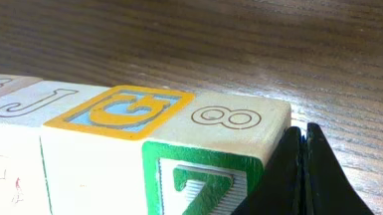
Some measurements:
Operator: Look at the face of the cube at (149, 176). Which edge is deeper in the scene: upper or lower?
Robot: The lower edge
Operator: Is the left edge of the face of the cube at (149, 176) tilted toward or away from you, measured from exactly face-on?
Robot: Away from me
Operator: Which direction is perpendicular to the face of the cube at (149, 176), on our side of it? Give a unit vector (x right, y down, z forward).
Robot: (-0.42, 0.35, -0.84)
